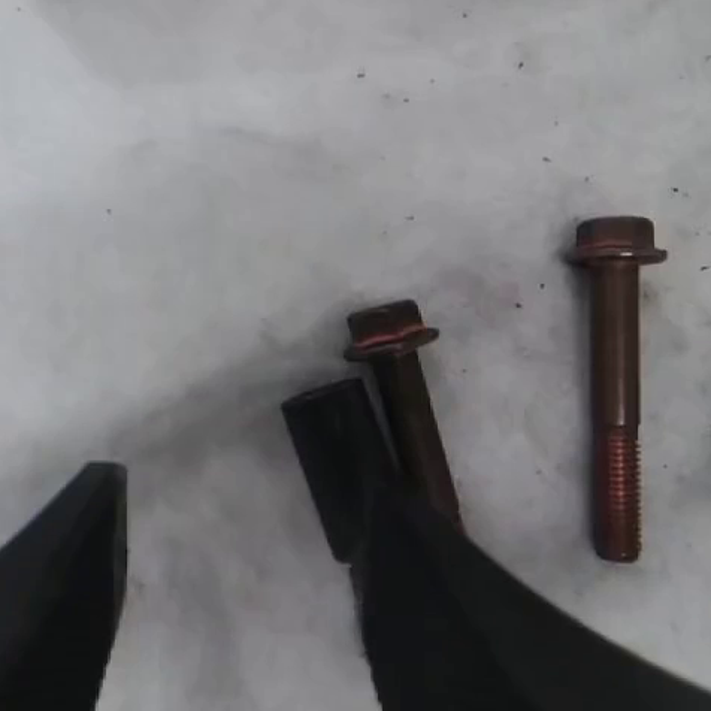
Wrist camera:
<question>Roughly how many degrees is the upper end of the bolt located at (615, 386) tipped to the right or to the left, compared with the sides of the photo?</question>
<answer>0 degrees</answer>
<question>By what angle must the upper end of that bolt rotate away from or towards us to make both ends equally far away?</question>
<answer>turn it away from us by 2 degrees</answer>
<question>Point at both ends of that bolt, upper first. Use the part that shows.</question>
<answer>(615, 217) and (616, 561)</answer>
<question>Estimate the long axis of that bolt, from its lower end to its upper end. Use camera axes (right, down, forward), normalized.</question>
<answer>x=0.01, y=-1.00, z=0.00</answer>
